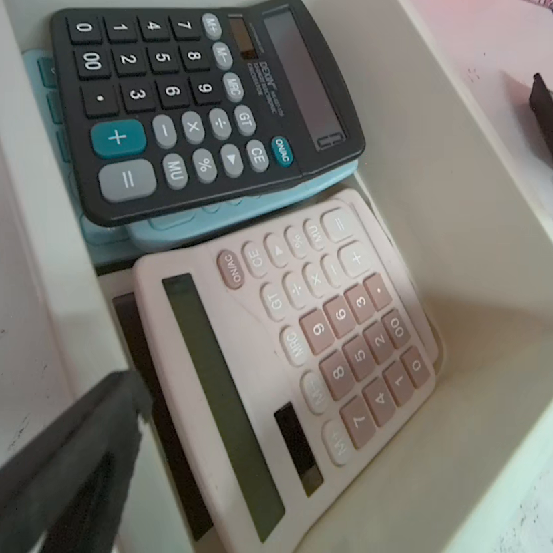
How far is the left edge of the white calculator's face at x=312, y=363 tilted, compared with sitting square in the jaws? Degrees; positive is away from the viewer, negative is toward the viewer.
-38
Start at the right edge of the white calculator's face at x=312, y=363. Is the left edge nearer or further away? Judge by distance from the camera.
Nearer.
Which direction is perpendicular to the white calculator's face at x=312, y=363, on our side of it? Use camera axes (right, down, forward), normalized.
(0.50, -0.33, -0.80)
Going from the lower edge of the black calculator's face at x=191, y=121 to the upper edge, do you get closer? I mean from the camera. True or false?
False.
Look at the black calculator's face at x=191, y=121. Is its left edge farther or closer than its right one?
Closer.
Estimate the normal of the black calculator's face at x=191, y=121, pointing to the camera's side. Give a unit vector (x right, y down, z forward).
(0.29, -0.27, -0.92)
